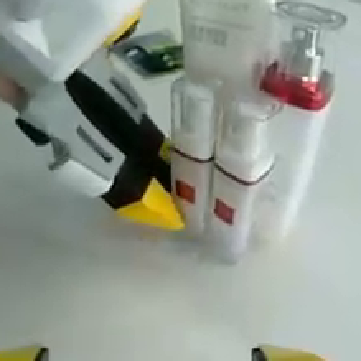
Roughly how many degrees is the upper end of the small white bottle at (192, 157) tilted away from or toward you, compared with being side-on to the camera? toward by 32 deg
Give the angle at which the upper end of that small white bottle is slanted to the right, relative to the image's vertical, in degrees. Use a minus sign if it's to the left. -1
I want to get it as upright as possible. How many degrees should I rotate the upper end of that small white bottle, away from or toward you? turn it toward me by 9 deg
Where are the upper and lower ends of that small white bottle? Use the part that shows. (190, 77) and (193, 236)
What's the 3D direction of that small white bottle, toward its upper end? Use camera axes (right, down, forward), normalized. [-0.03, -0.82, -0.56]
